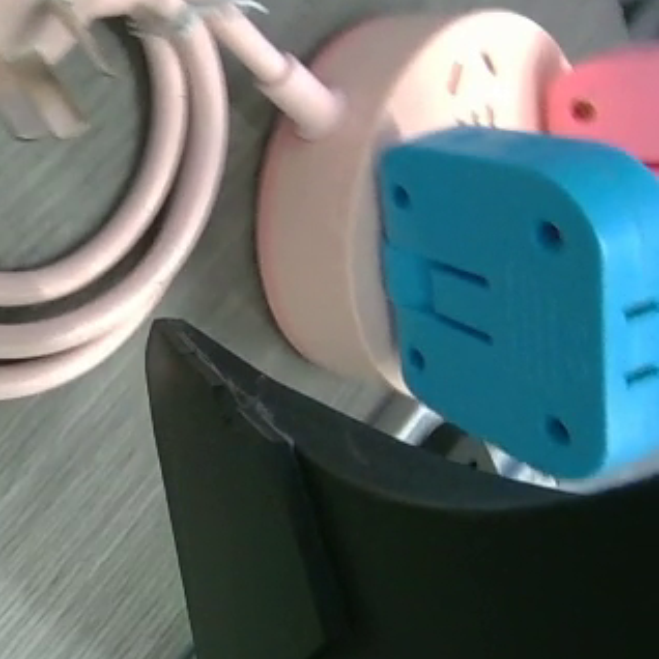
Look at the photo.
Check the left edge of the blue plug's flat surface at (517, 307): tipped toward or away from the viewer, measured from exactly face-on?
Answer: away from the viewer
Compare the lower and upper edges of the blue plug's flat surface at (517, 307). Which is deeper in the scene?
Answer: the lower edge
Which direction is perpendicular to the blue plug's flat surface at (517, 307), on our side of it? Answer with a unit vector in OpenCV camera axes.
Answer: (-0.78, 0.37, -0.50)
